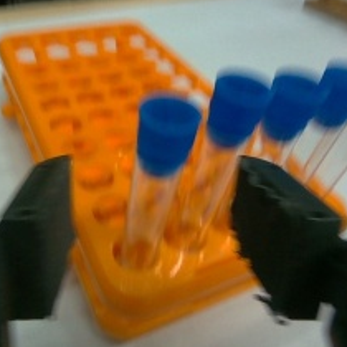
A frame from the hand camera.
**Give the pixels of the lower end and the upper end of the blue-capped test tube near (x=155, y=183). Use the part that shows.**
(x=134, y=269) and (x=176, y=97)

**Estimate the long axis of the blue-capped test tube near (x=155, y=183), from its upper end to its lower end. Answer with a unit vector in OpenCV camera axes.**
(-0.19, 0.67, 0.72)

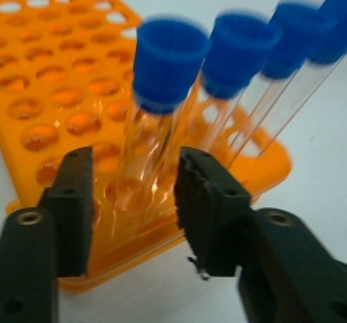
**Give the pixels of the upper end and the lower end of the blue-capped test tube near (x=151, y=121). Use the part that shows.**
(x=174, y=19) and (x=130, y=213)

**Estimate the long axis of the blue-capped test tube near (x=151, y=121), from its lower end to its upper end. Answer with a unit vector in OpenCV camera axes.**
(0.21, -0.53, -0.82)

